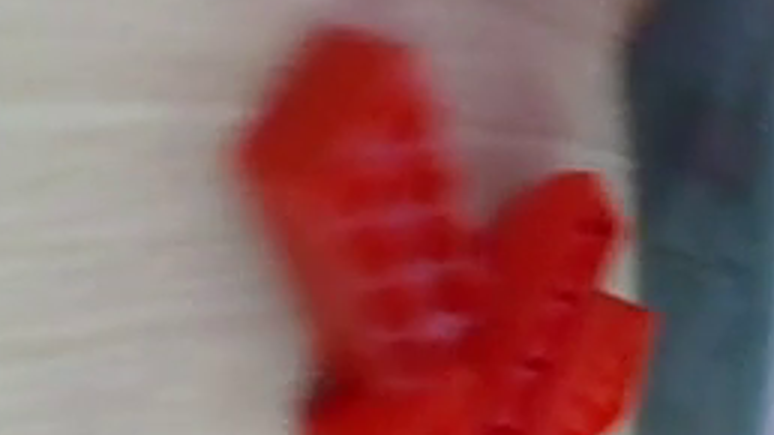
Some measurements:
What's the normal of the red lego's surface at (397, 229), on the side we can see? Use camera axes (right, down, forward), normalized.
(0.76, 0.33, -0.57)
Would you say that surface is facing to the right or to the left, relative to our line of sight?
right
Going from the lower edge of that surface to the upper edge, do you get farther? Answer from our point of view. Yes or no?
no
